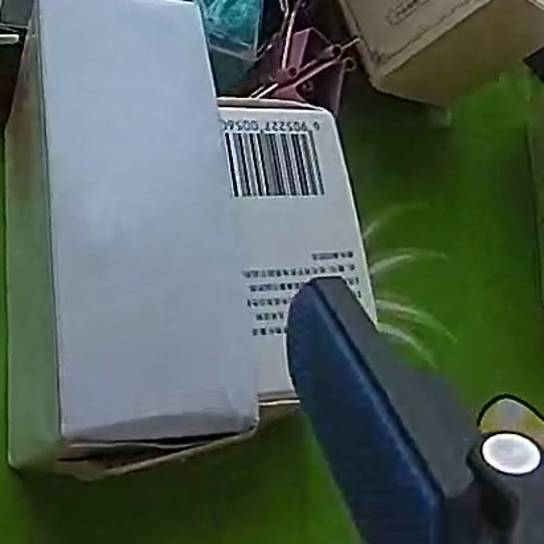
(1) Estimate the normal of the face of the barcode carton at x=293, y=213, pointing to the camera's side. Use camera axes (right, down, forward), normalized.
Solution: x=0.41, y=-0.29, z=-0.86
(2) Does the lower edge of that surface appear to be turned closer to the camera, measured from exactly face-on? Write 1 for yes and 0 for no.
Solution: 1
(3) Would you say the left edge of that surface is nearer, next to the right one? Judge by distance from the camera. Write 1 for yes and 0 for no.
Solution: 1
